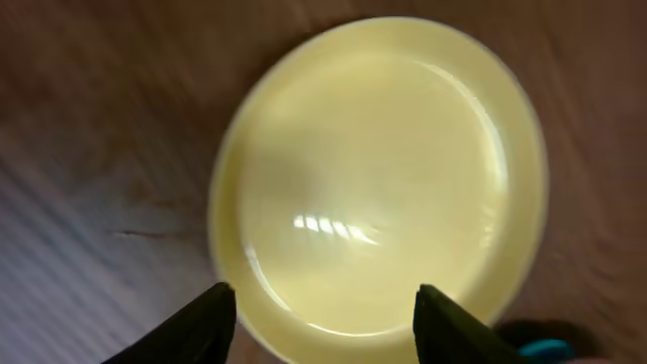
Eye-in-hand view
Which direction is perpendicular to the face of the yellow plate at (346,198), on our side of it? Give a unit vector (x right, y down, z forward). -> [0.25, 0.16, -0.95]
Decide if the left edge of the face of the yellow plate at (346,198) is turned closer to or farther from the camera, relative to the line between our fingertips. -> closer
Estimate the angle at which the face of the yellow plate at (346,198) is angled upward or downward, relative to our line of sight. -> down by 12°
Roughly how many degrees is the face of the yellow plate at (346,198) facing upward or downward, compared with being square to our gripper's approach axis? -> up by 17°
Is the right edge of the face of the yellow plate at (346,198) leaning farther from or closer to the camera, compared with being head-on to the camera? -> farther
